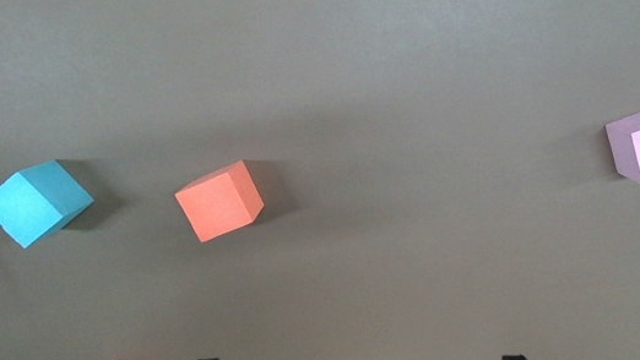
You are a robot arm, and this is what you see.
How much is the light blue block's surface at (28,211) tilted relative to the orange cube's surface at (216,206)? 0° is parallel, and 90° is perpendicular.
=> 2°
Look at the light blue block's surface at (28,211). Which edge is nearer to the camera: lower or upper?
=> upper
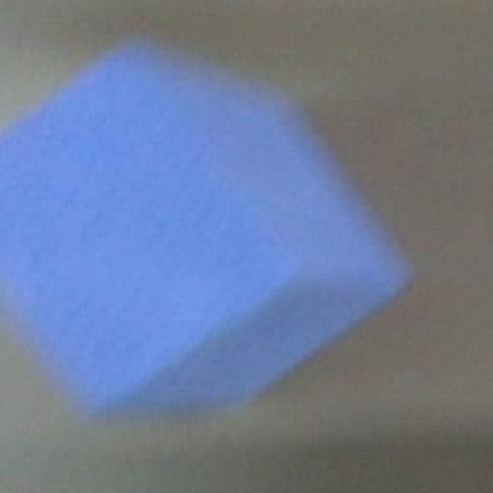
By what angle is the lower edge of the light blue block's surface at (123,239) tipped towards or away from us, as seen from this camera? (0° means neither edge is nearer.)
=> 3° towards
